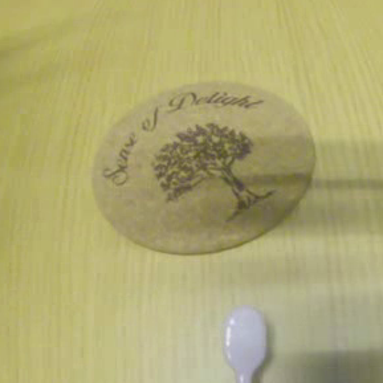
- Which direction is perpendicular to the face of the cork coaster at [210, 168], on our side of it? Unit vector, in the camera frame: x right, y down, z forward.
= [-0.25, -0.51, -0.82]
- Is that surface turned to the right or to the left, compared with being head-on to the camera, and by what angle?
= 15° left
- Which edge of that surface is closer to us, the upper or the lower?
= Lower
